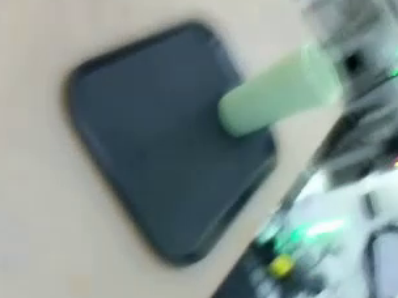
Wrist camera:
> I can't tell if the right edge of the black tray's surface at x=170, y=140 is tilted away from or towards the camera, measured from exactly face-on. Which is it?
away from the camera
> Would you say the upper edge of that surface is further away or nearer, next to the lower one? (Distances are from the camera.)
further away
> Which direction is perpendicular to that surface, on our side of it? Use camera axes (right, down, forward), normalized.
x=0.73, y=-0.32, z=-0.61
